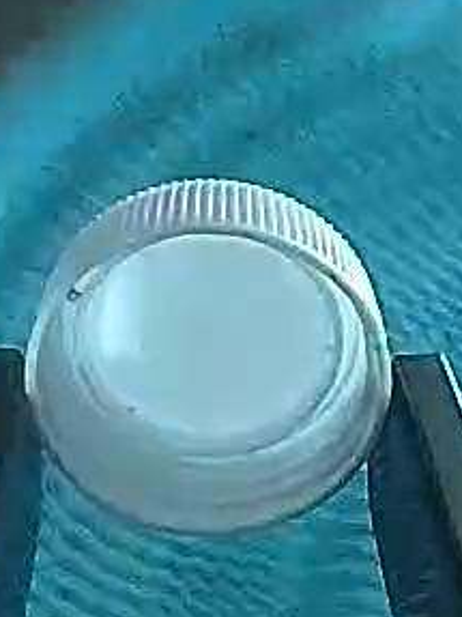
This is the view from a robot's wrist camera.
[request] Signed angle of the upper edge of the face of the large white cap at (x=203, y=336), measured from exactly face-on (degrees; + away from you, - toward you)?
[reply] 16
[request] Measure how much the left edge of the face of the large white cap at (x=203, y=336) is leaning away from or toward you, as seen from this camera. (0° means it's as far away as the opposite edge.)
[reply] 2° away
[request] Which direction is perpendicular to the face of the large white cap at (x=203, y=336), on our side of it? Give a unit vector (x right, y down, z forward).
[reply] (-0.01, -0.30, -0.95)
